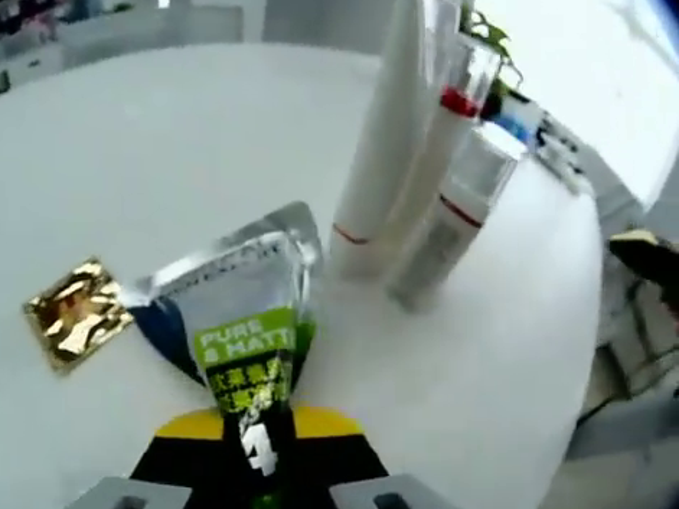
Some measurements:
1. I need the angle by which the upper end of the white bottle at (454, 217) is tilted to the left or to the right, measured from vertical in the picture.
30 degrees right
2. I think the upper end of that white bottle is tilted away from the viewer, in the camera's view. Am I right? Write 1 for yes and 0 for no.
0
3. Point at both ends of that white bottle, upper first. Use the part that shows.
(499, 127) and (399, 302)
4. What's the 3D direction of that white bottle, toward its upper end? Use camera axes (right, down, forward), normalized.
[0.30, -0.70, -0.65]
